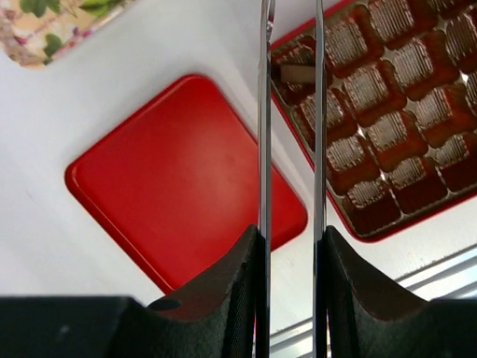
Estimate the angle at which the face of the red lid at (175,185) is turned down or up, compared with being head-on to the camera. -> 22° down
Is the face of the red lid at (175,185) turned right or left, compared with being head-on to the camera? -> left
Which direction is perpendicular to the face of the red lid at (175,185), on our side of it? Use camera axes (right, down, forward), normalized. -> (-0.18, 0.33, -0.92)
